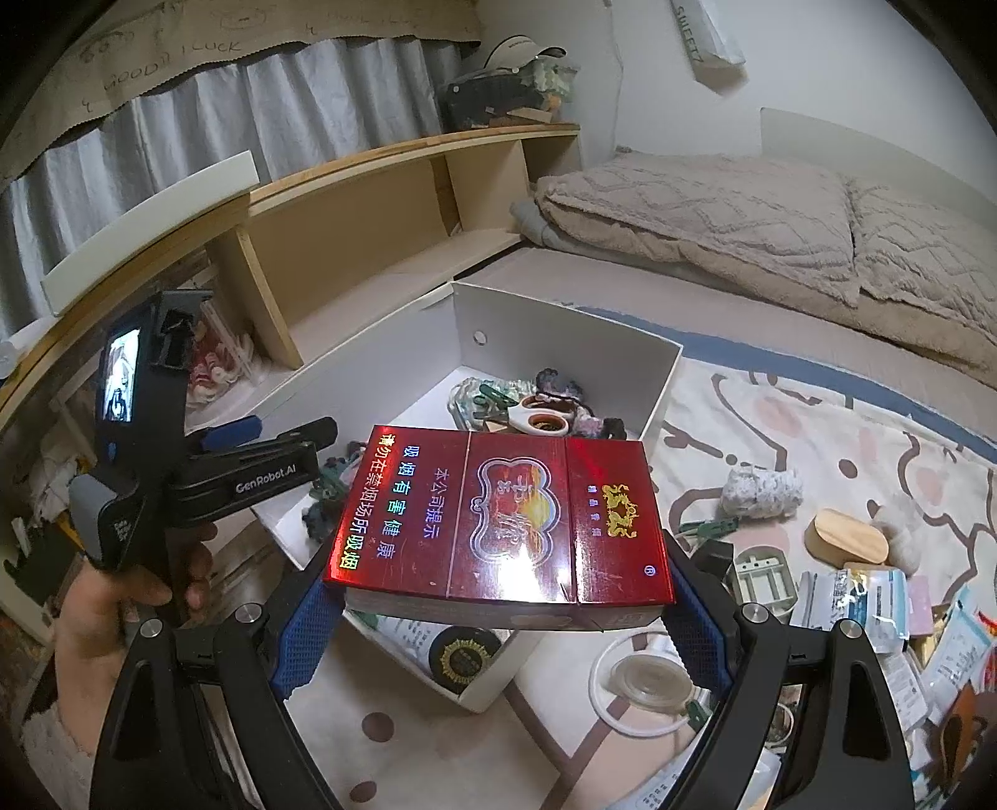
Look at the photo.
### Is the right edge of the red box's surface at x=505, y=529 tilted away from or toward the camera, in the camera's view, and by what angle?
3° away.

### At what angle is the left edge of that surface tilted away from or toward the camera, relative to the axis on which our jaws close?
2° toward.

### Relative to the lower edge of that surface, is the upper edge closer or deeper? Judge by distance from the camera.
Deeper.

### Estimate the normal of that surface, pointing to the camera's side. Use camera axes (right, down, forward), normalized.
[0.03, -0.71, -0.70]

